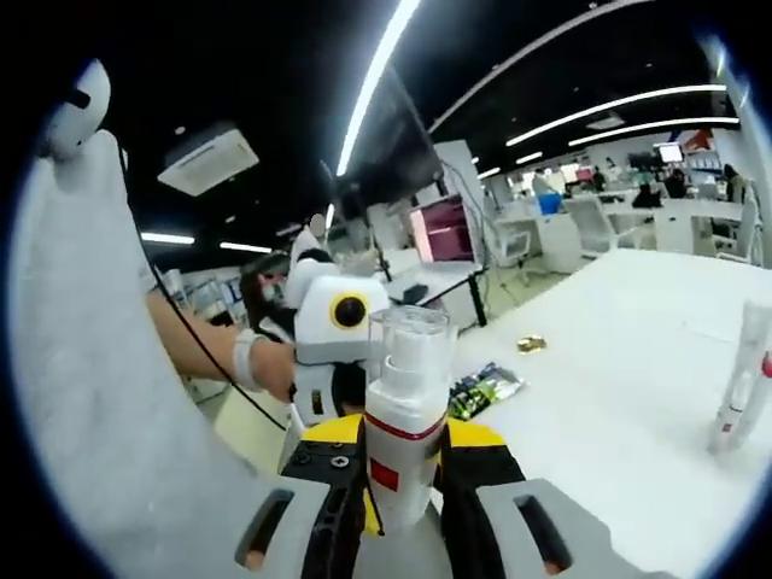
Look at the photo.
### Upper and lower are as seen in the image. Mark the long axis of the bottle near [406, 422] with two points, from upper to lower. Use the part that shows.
[417, 307] and [394, 534]

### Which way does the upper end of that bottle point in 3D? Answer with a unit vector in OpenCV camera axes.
(0.07, -1.00, 0.00)

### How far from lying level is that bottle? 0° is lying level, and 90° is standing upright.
63 degrees

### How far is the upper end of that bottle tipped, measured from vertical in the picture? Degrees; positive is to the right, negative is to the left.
6

